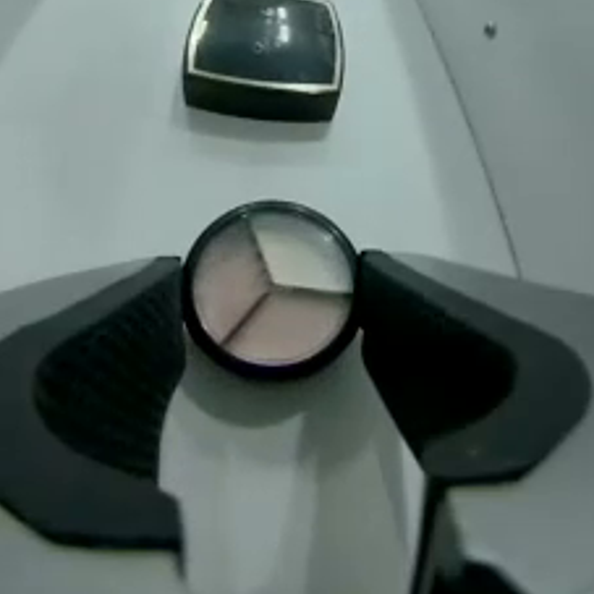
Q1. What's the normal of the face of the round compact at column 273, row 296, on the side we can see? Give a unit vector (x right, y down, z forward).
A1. x=0.09, y=-0.20, z=-0.97

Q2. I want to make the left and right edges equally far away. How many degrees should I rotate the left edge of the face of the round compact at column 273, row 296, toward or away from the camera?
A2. Turn it 2 degrees away from the camera.

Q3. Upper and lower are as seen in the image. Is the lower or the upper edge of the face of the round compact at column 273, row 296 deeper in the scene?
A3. The upper edge.

